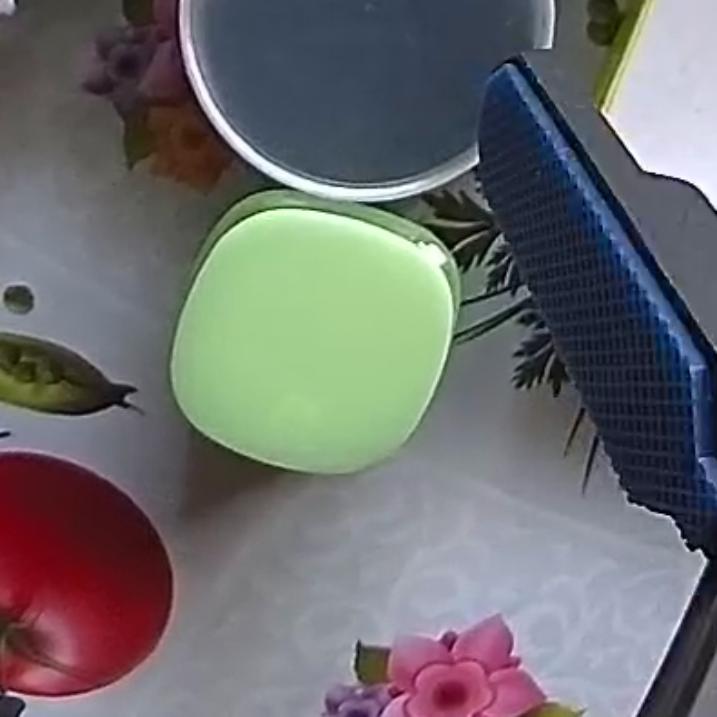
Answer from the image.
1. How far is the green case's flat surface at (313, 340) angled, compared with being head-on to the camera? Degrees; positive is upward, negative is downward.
-6
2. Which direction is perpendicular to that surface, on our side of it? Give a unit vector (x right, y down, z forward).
[0.02, 0.13, -0.99]
